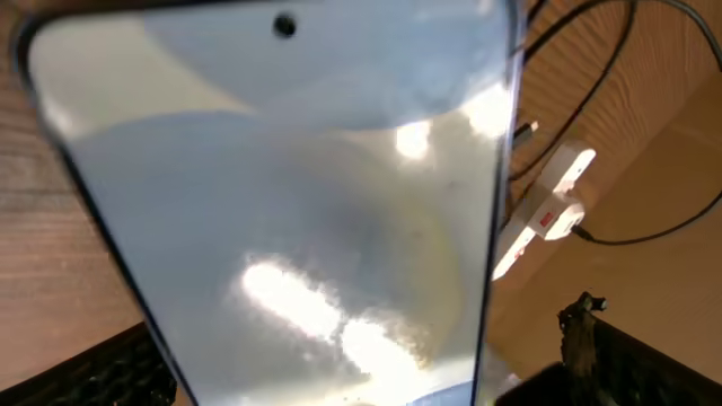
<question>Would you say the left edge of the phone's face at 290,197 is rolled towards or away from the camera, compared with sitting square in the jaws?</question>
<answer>towards the camera</answer>
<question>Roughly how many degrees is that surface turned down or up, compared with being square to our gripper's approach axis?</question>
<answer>3 degrees down</answer>
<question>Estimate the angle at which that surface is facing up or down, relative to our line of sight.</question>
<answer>28 degrees down</answer>
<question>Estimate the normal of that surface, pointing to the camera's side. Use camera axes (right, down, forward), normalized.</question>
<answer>[0.14, 0.49, -0.86]</answer>
